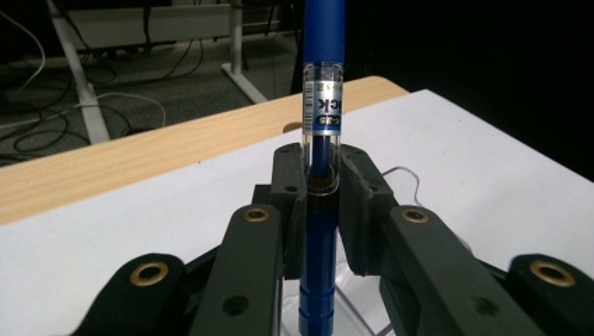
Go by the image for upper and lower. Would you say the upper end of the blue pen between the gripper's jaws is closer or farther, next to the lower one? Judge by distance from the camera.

Closer.

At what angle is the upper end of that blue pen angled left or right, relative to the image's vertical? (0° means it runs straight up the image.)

Right by 1 deg.

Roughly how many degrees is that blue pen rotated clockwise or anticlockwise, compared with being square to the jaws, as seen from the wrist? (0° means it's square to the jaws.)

Clockwise by 1 deg.

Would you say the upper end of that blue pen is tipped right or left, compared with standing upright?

Left.

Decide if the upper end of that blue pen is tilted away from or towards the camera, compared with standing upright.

Away.

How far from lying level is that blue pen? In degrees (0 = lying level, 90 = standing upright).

54 deg.

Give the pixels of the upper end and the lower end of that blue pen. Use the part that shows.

[326, 0] and [317, 335]

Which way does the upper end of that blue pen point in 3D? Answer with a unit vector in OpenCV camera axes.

[0.02, -0.99, -0.12]

